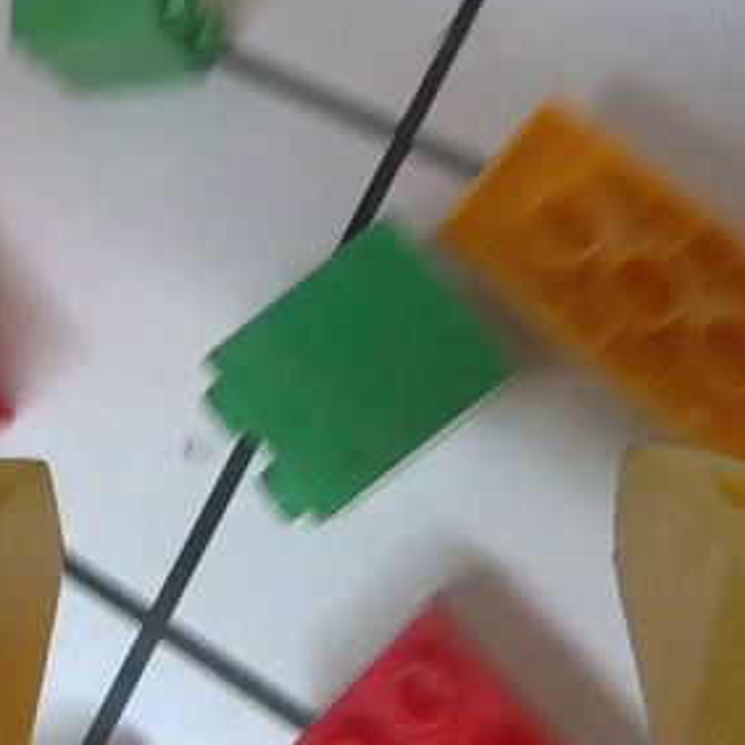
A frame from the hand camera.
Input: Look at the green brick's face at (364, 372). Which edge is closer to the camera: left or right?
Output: right
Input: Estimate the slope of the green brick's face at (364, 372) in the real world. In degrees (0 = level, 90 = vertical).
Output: 2 deg
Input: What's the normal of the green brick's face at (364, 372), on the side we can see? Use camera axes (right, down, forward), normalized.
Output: x=-0.14, y=-0.08, z=-0.99
